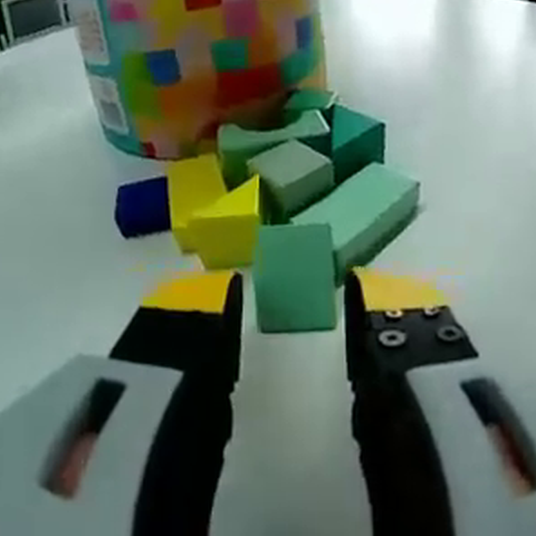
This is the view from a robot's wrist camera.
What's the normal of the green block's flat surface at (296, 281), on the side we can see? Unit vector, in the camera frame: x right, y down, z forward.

x=-0.07, y=0.00, z=-1.00

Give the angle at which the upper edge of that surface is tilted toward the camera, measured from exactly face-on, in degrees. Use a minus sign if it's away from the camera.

2

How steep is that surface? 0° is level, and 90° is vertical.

41°.

